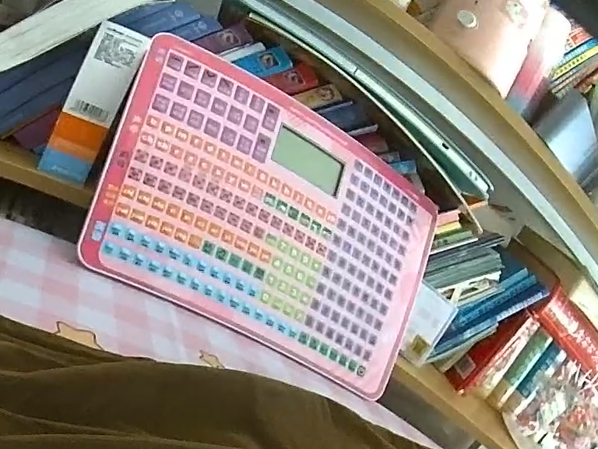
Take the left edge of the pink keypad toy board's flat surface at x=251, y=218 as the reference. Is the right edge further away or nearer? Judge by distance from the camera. further away
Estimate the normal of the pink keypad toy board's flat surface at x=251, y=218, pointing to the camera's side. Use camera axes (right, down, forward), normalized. (0.55, -0.06, -0.83)
